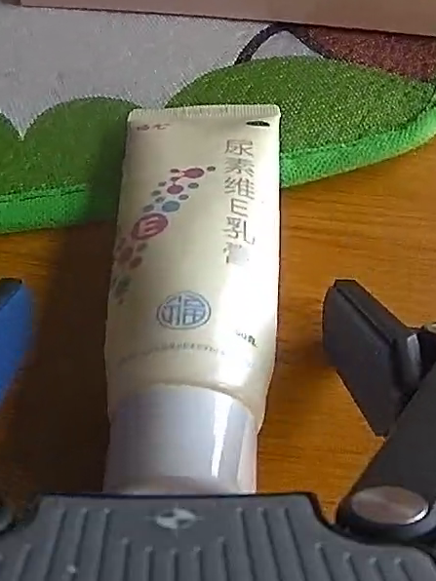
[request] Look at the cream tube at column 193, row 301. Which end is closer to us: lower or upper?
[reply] The lower end.
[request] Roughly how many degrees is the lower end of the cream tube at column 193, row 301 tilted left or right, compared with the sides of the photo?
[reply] 5° left.
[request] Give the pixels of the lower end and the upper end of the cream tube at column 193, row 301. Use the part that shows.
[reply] column 176, row 499 and column 208, row 101
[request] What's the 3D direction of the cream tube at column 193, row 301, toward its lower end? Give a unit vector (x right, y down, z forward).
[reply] (-0.05, 0.85, -0.53)
